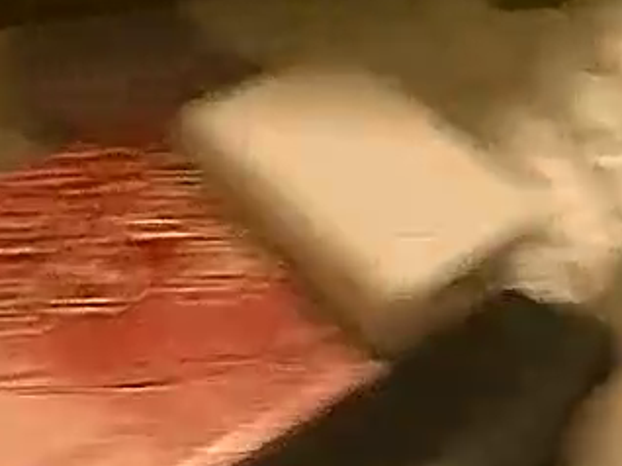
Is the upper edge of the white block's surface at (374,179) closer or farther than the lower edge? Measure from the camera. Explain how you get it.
Normal (right, down, forward): x=0.13, y=-0.64, z=-0.76
Result: Farther
